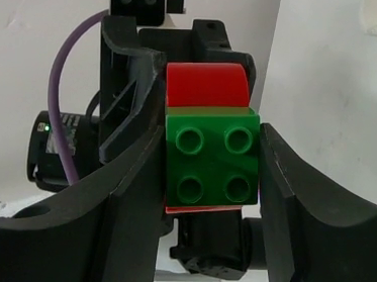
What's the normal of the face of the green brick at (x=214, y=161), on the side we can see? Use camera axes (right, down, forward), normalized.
x=-0.09, y=0.11, z=-0.99

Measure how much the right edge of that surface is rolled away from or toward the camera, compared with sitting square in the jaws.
Away by 1 degree

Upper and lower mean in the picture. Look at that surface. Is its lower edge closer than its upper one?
No

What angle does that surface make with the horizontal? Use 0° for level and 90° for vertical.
77 degrees

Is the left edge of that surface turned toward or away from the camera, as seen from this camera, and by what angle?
Away by 1 degree

